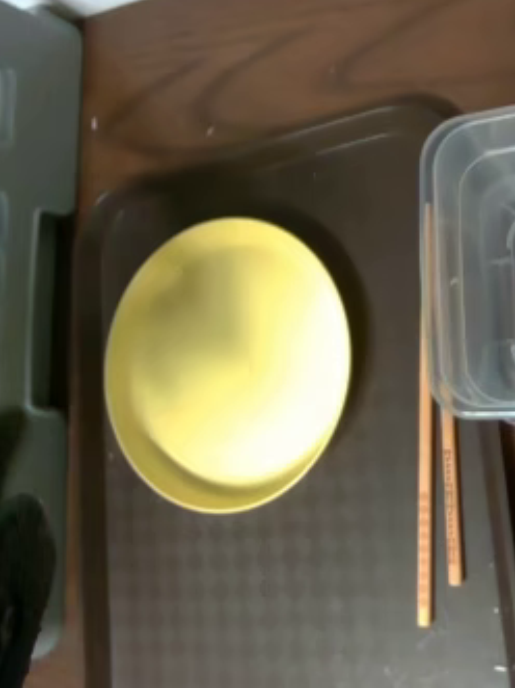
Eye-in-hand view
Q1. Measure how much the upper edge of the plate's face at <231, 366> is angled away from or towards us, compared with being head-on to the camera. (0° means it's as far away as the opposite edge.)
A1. away by 5 degrees

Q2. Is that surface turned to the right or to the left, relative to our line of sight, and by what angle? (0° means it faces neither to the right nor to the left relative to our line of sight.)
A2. left by 35 degrees

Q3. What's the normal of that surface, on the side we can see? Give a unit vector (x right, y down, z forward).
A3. (-0.54, -0.10, -0.84)

